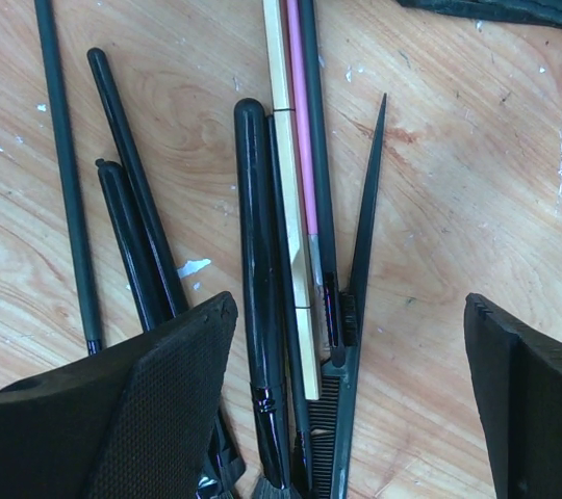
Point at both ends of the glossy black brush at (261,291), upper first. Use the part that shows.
(248,99) and (277,495)

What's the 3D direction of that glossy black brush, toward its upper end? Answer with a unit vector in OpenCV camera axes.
[-0.06, -0.97, -0.23]

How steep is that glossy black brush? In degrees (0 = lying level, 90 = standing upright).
0 deg

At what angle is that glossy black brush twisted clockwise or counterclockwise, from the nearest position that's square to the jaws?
counterclockwise by 1 deg

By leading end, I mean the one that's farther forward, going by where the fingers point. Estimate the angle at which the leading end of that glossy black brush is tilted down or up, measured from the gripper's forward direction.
up by 54 deg

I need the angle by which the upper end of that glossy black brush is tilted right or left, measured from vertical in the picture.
left by 4 deg

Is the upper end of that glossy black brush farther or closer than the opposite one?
closer

